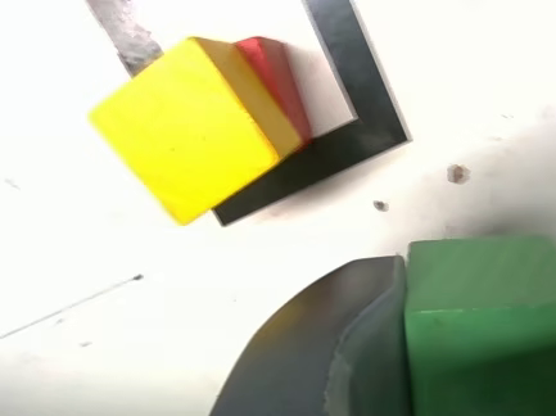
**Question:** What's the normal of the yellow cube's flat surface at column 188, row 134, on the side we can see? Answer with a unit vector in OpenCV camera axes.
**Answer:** [-0.20, 0.22, -0.96]

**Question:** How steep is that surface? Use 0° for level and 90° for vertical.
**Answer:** 1°.

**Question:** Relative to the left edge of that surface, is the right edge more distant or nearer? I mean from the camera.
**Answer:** Nearer.

